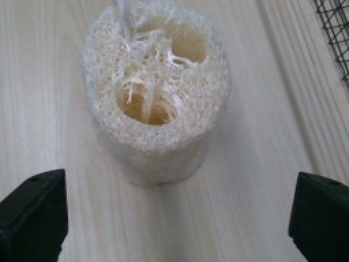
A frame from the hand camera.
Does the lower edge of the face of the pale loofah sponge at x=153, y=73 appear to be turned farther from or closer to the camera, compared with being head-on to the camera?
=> closer
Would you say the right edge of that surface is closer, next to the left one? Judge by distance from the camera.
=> no
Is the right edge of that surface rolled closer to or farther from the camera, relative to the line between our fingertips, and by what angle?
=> 8 deg farther
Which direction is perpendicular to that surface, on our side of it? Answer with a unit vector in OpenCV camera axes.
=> [0.22, -0.21, -0.95]
